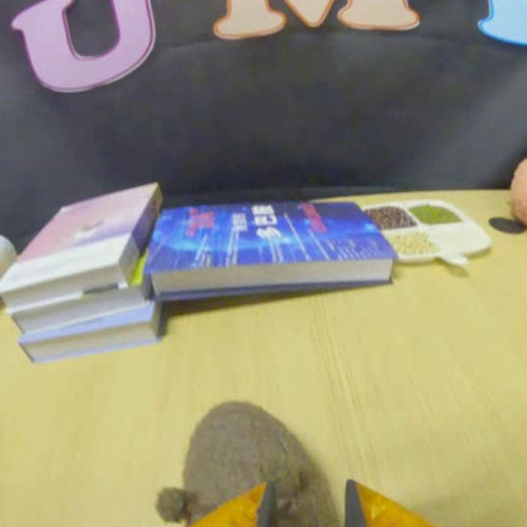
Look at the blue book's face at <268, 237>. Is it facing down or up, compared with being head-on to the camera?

Up

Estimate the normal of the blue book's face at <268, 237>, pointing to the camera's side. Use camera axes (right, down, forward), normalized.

[0.00, -0.84, -0.54]

